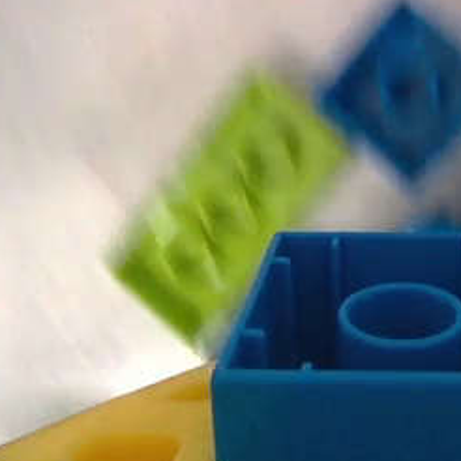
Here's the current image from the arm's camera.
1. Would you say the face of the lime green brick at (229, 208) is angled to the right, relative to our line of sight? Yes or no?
no
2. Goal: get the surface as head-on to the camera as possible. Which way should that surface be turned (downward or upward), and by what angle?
turn it upward by 6°
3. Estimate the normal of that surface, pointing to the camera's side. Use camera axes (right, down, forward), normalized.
x=-0.42, y=0.12, z=-0.90
